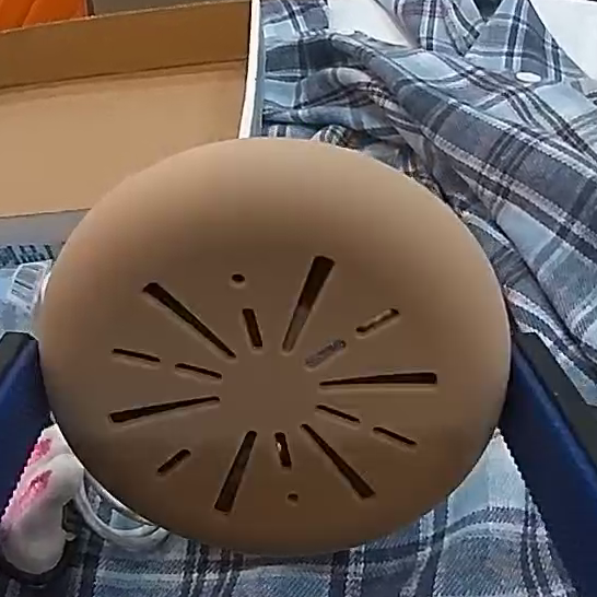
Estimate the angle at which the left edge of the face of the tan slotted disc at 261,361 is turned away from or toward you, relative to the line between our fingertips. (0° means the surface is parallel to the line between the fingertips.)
4 degrees away from me.
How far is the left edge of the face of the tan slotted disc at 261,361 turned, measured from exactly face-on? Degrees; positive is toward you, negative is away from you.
-6
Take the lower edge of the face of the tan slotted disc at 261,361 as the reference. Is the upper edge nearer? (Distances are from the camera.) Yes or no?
Yes.
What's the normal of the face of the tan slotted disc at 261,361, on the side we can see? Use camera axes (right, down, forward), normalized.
(-0.03, 0.39, -0.92)
